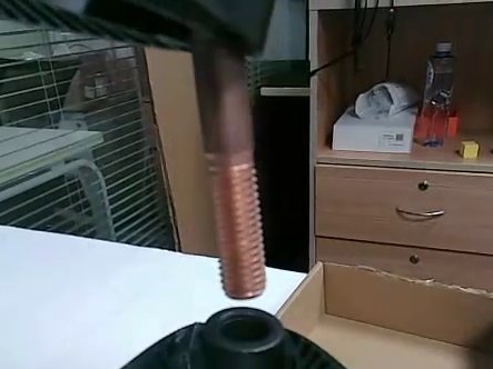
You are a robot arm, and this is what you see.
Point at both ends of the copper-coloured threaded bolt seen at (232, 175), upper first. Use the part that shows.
(218, 39) and (245, 298)

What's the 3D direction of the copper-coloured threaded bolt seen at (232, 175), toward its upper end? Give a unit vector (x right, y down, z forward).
[-0.08, -0.90, -0.43]

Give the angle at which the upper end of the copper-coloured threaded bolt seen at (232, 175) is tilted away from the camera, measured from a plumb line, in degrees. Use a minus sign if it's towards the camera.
-6

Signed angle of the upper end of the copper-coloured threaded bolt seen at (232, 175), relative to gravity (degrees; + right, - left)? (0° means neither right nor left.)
-2

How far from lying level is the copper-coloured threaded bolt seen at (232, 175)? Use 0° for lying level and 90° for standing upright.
83 degrees.

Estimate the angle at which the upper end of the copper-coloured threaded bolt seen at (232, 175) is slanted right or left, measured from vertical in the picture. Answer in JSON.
{"direction": "left", "degrees": 6}

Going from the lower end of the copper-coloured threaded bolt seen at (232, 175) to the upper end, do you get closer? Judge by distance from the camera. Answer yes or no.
Yes.

